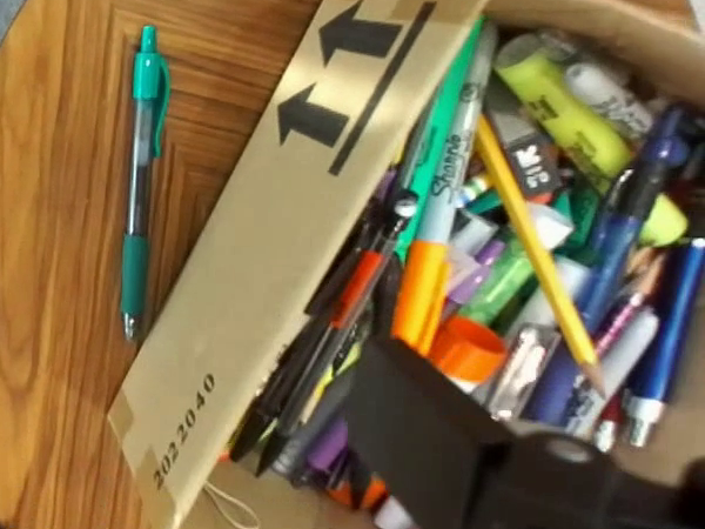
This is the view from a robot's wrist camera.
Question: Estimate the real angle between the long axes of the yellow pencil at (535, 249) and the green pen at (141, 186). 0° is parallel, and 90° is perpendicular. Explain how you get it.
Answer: Ends: lower (599, 388); upper (474, 118)
Axis, upper to lower (right, down, forward): [0.38, 0.92, 0.07]
Other ends: upper (155, 25); lower (127, 340)
Other axis, lower to upper: [0.15, -0.94, -0.30]
Result: 33°

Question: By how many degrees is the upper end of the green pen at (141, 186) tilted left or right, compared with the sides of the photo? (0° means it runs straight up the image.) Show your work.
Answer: Ends: upper (155, 25); lower (127, 340)
Result: right by 5°

